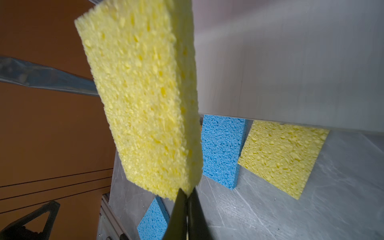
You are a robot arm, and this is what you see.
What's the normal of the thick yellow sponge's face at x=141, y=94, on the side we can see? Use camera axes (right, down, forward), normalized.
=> x=-0.50, y=0.38, z=-0.77
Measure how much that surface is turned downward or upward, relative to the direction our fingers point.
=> 1 degree upward
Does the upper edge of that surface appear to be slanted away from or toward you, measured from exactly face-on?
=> toward me
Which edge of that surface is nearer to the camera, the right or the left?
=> the right edge
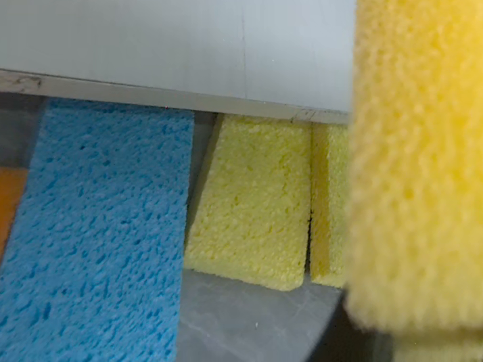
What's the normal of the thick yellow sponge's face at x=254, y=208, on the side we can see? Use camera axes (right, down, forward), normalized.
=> x=0.49, y=-0.35, z=-0.80
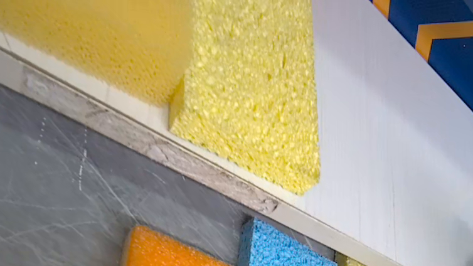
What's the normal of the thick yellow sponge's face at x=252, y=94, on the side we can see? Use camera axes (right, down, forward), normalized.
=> x=0.54, y=-0.53, z=-0.65
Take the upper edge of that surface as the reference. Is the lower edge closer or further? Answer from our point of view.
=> closer
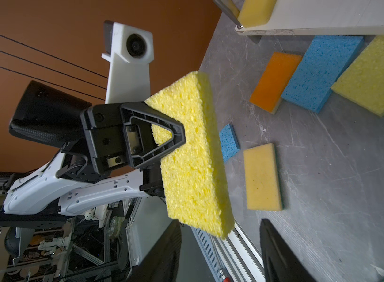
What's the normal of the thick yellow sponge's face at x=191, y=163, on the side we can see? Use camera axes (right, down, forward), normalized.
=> x=-0.74, y=0.21, z=-0.64
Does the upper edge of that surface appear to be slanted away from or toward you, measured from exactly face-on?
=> toward me
